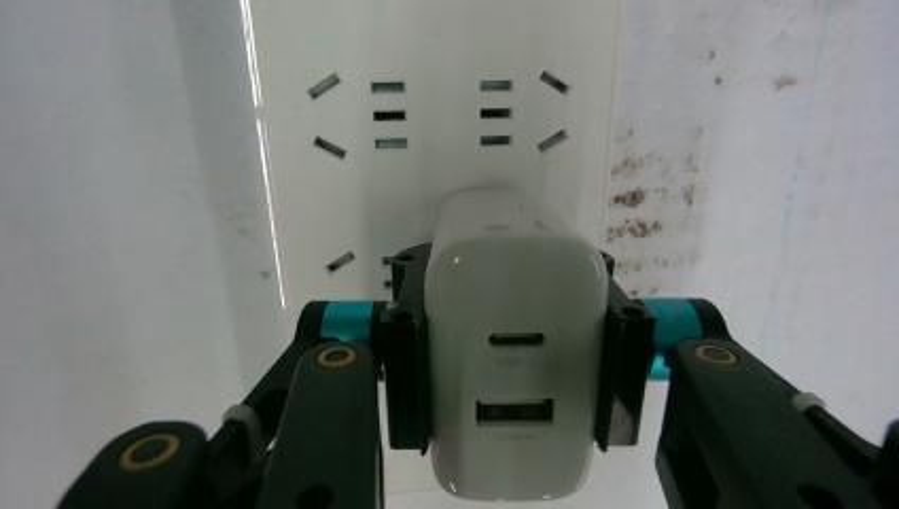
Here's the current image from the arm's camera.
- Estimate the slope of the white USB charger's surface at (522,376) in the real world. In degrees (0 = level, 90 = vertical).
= 5 degrees
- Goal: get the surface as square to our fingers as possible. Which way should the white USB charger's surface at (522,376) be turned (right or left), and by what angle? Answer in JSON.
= {"turn": "left", "degrees": 2}
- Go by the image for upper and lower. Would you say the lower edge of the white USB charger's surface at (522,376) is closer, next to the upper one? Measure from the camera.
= no
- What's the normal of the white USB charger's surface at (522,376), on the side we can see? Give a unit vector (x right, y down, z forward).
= (0.05, 0.27, -0.96)
